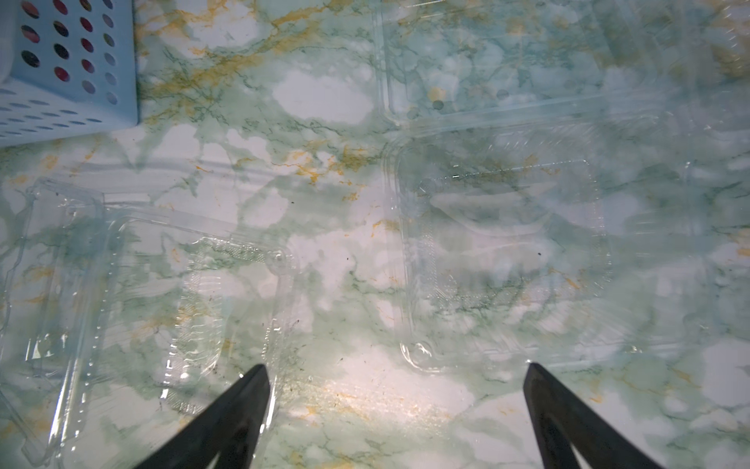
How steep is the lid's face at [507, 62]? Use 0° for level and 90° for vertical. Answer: 0 deg
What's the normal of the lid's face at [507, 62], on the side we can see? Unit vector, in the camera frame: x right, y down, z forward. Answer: [-0.11, -0.04, -0.99]
